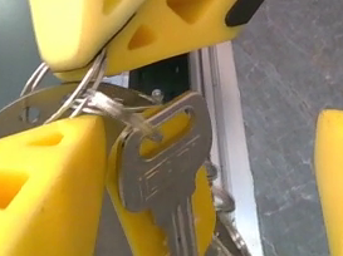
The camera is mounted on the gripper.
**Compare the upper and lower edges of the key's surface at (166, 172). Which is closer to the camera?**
The upper edge

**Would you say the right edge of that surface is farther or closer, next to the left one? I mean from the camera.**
Farther

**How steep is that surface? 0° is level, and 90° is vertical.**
78°

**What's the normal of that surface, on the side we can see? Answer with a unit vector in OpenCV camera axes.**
x=0.68, y=0.32, z=-0.67

